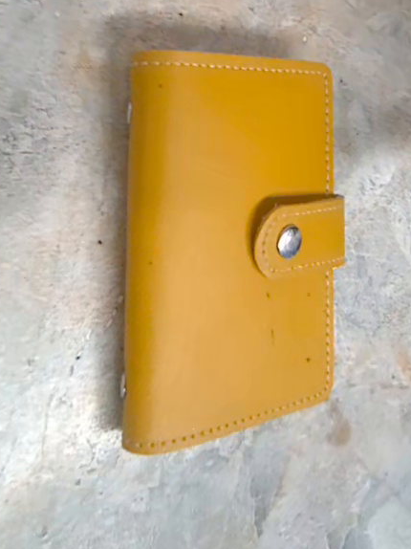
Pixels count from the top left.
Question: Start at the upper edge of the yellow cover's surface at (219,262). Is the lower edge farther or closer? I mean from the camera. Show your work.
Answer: Normal (right, down, forward): (0.54, 0.19, -0.82)
Result: Farther

